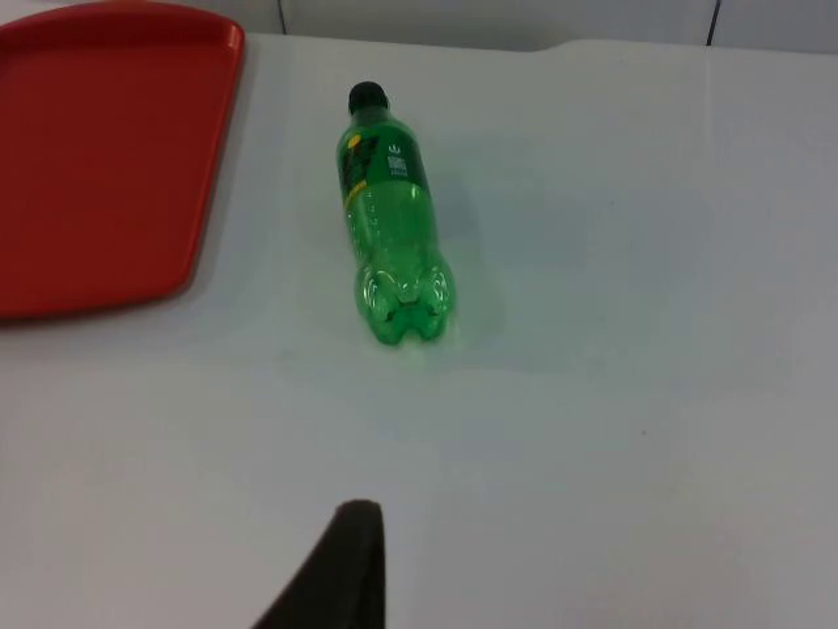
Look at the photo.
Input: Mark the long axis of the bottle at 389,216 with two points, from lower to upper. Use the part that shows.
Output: 412,342 and 366,82
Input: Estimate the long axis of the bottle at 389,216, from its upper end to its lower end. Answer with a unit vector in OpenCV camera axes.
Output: (0.15, 0.82, -0.55)
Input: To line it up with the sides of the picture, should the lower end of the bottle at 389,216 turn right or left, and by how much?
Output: Turn it left by 10°.
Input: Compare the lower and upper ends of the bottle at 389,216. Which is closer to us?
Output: The lower end.
